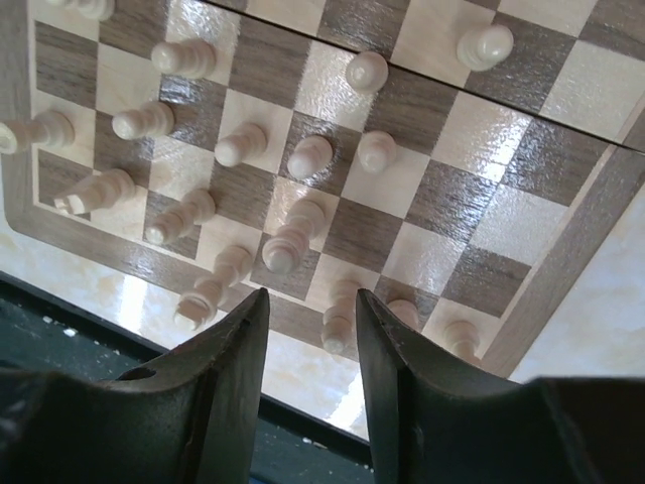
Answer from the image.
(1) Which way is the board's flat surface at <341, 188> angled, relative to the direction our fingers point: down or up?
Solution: Up.
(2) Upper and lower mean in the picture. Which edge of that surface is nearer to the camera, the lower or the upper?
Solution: Upper.
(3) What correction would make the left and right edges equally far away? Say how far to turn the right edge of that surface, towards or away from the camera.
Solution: Turn it away from the camera by 8°.
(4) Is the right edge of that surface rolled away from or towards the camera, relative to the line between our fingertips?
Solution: Towards.
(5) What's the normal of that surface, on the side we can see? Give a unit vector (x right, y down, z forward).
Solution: (-0.18, 0.39, -0.90)
